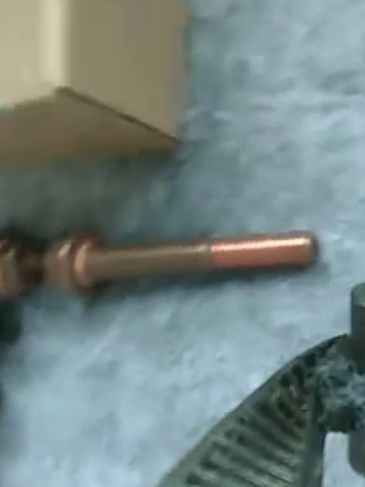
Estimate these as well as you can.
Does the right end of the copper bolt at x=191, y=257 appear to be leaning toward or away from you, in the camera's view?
toward
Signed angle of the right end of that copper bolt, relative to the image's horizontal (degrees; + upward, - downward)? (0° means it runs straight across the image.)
5
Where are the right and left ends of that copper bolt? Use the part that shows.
x=317, y=246 and x=44, y=270
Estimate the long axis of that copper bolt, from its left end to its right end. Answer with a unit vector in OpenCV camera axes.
[0.88, -0.09, -0.46]
